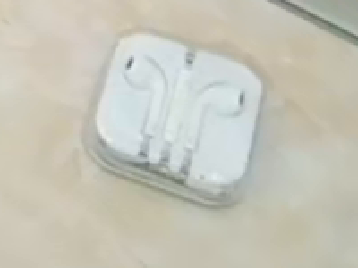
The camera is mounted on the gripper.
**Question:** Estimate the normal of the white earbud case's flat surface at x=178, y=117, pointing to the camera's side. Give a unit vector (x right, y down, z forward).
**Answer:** [0.17, -0.49, -0.86]

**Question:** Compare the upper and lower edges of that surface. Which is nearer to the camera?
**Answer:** the lower edge

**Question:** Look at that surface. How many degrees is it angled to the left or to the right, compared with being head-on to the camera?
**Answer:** 11 degrees to the right

